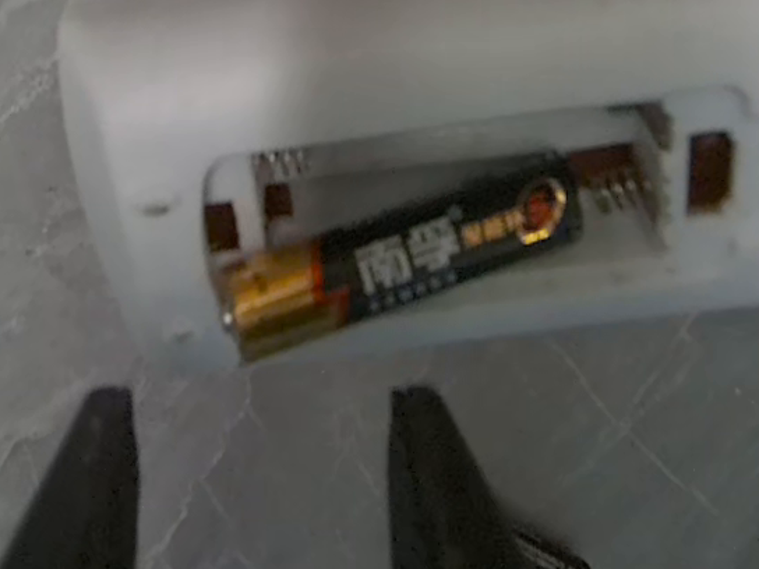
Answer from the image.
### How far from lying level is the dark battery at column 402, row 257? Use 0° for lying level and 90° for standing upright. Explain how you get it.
Ends: left column 223, row 321; right column 582, row 192
Axis, right to left (right, down, forward): x=-0.94, y=0.32, z=-0.10
Up: x=0.34, y=0.39, z=-0.85
Result: 7°.

